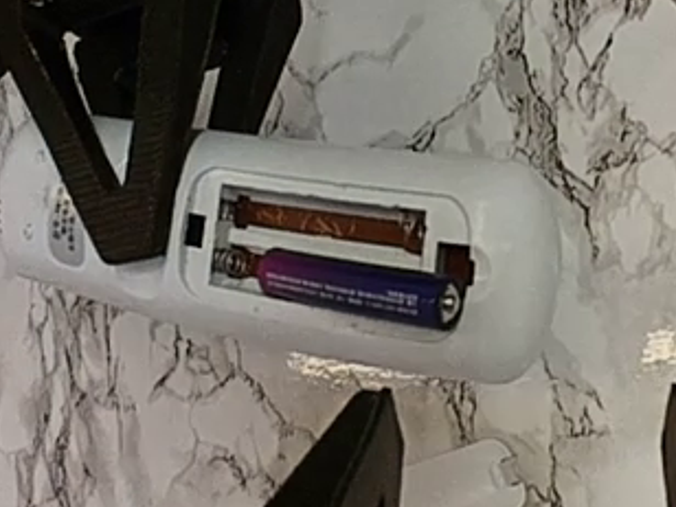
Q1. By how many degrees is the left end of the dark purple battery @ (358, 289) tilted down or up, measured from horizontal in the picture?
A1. Up by 10°

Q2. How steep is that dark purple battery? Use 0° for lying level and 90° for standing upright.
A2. 3°

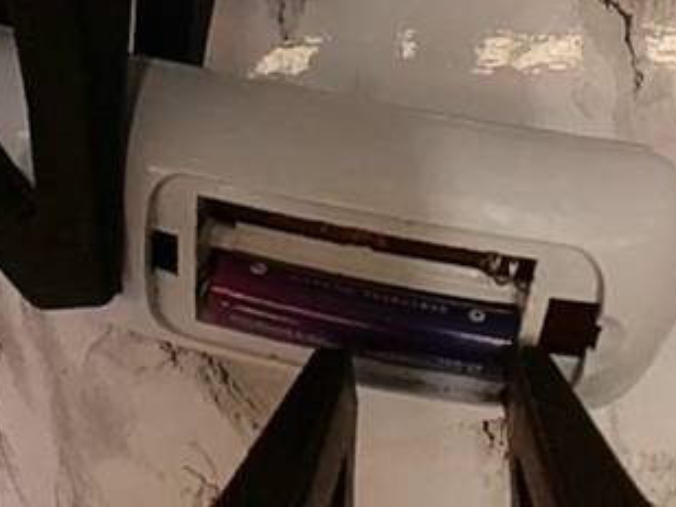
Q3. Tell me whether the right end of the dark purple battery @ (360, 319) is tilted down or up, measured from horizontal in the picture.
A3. Down

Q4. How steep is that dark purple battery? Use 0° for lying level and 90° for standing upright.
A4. 9°

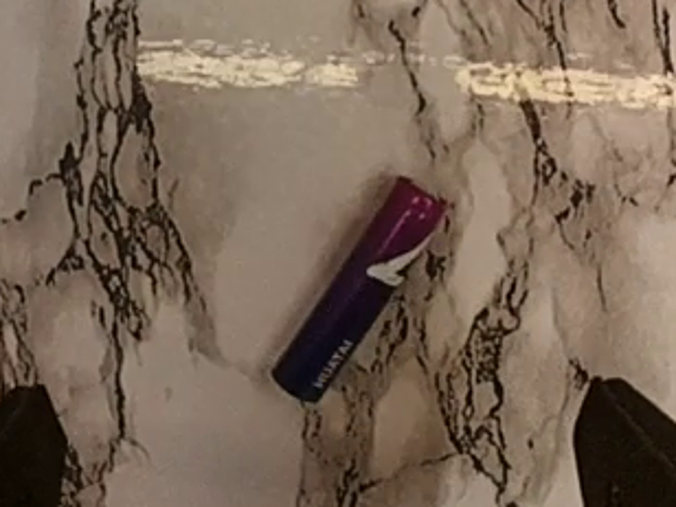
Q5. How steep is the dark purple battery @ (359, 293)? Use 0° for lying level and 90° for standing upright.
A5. 0°

